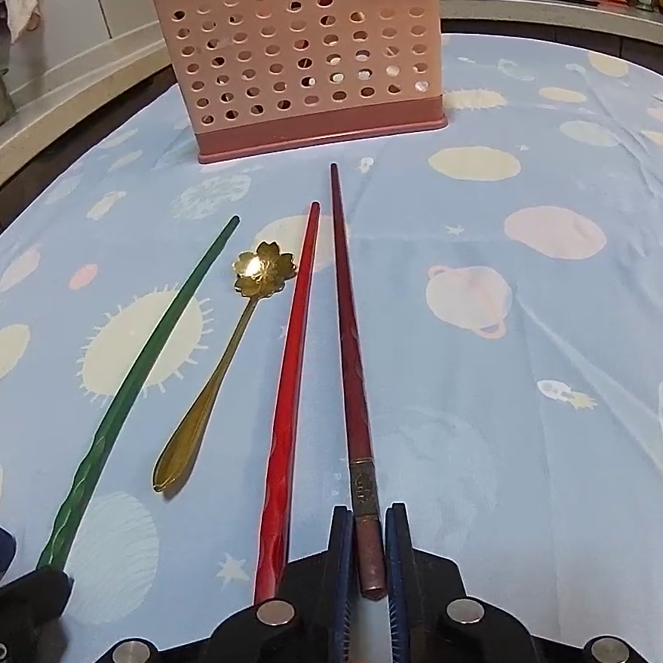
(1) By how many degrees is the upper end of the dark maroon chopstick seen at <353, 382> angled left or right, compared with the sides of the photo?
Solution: Left by 5 degrees
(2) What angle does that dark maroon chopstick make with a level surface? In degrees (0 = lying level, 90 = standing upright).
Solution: 1 degree
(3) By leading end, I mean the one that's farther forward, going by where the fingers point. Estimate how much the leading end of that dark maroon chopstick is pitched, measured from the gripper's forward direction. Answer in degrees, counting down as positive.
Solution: -38
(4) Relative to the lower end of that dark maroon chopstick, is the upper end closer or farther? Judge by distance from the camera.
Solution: Farther
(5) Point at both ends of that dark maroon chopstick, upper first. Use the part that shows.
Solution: <333, 163> and <375, 600>
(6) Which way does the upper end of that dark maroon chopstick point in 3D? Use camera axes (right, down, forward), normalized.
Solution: x=-0.04, y=-0.69, z=0.72
